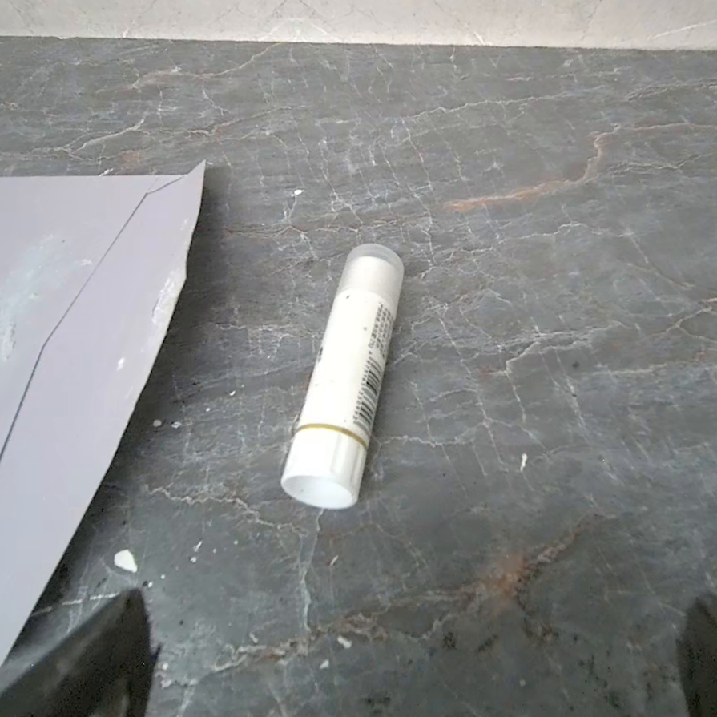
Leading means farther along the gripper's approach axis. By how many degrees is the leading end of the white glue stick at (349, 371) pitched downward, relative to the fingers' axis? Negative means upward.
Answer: -24
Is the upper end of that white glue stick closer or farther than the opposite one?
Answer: Farther.
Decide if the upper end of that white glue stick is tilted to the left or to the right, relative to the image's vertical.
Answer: To the right.
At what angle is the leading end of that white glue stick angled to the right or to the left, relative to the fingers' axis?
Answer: To the right by 9°.
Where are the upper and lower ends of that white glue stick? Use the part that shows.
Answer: (380, 245) and (315, 506)
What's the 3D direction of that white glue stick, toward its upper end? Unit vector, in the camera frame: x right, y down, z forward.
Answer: (0.21, -0.82, 0.54)
